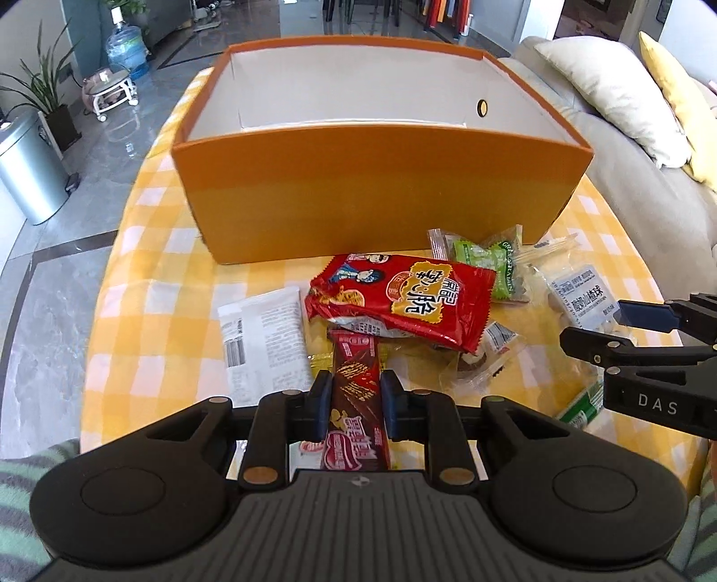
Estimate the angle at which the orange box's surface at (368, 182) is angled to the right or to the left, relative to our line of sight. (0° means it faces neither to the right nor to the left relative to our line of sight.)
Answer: Right by 12 degrees.
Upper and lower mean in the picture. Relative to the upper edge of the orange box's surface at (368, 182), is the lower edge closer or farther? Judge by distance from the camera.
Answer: Farther.
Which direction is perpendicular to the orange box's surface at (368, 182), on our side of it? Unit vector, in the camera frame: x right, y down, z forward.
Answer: [0.14, 0.84, -0.52]
